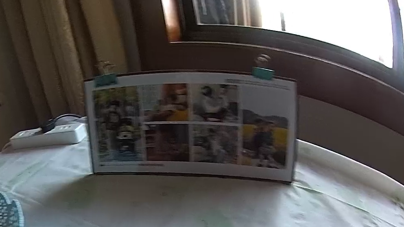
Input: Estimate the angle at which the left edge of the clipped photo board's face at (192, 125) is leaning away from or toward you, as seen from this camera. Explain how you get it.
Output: Normal (right, down, forward): (0.01, 0.00, -1.00)
Result: 2° away from me
